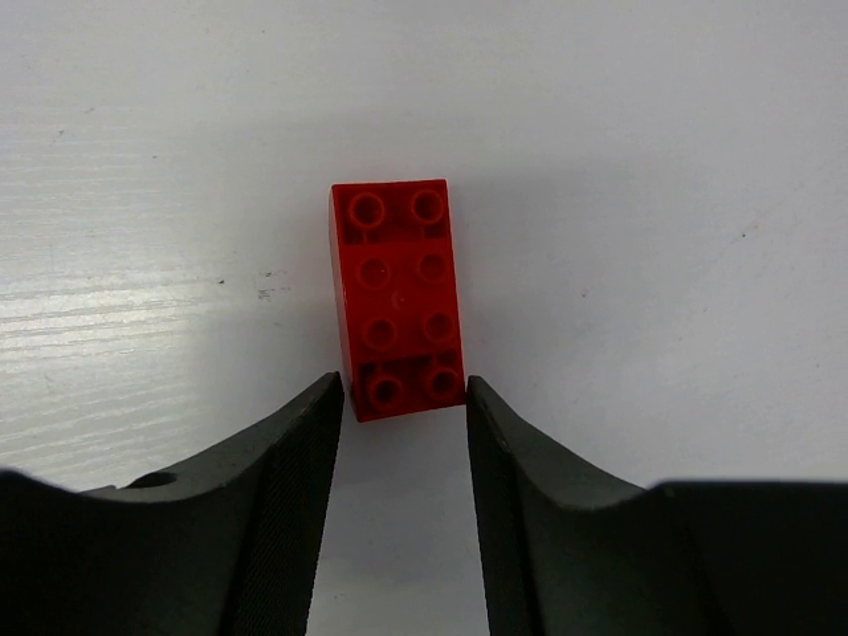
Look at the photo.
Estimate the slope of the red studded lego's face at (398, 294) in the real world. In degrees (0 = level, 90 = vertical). 2°
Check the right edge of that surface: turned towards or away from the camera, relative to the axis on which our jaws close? Away
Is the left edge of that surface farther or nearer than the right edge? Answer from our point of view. Nearer
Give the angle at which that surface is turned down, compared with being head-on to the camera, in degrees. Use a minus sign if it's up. 0
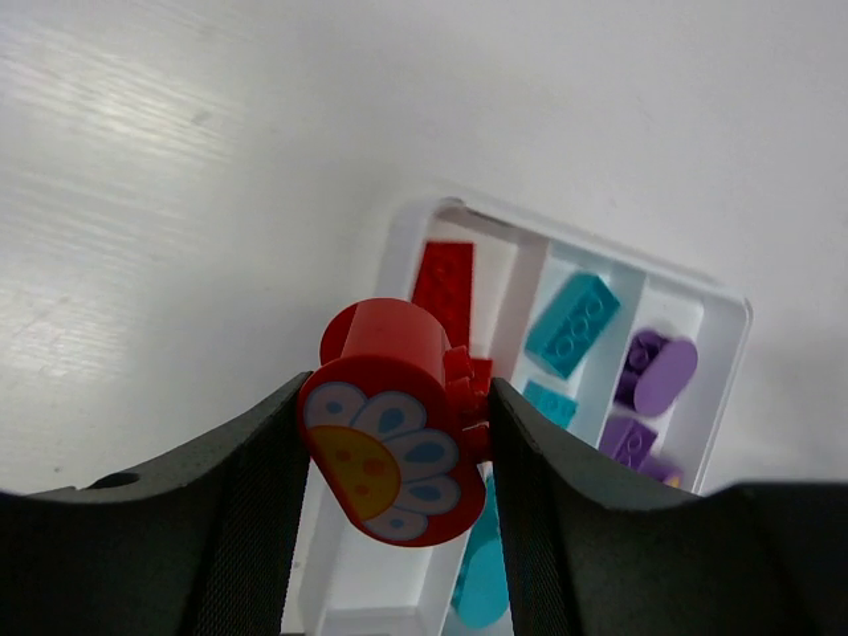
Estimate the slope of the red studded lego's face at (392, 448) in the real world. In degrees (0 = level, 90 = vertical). 29°
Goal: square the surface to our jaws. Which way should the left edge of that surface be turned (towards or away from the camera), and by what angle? Turn it towards the camera by 1°
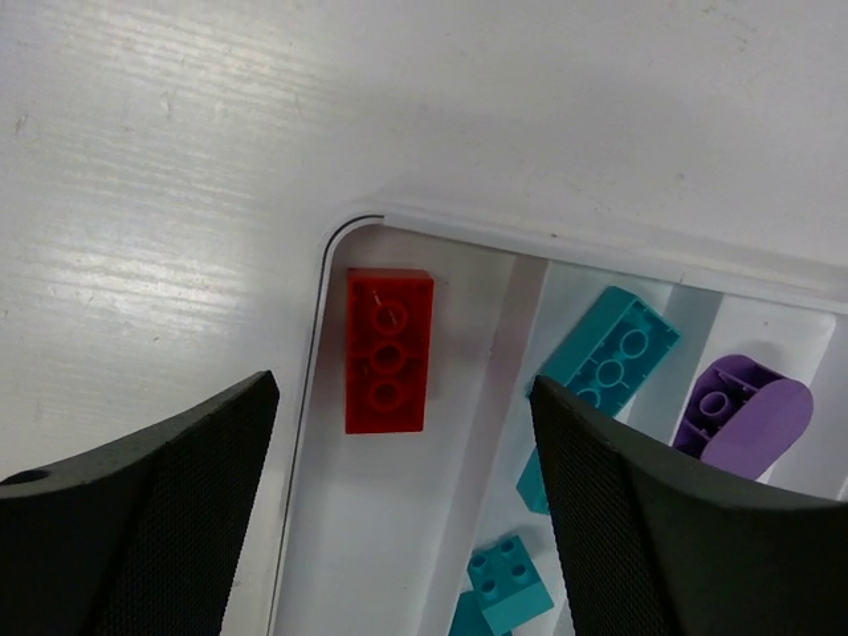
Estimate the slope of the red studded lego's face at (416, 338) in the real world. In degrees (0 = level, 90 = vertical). 3°
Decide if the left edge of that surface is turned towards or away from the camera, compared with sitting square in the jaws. Towards
